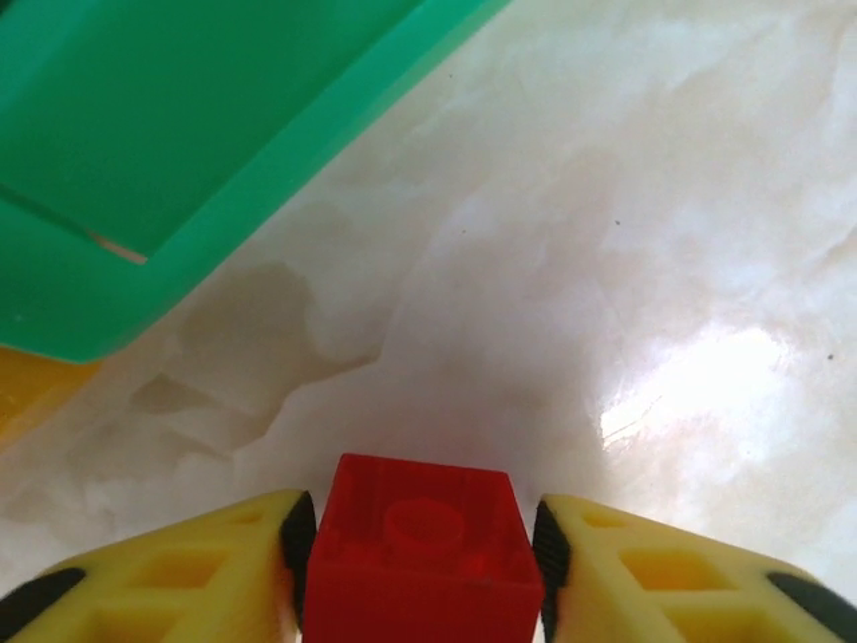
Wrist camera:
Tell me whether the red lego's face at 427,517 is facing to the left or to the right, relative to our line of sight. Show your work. Normal (right, down, forward): x=0.13, y=-0.96, z=-0.25
Result: Right.
